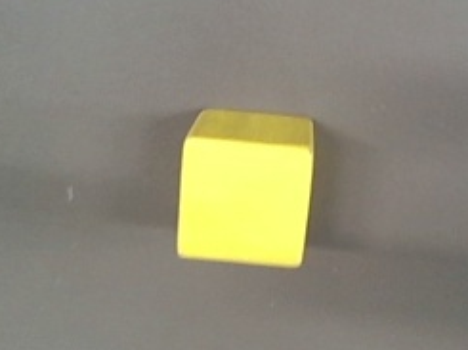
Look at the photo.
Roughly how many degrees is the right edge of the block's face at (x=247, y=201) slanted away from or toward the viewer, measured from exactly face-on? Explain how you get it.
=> Normal (right, down, forward): x=-0.09, y=0.30, z=-0.95
Result: Toward by 4 deg.
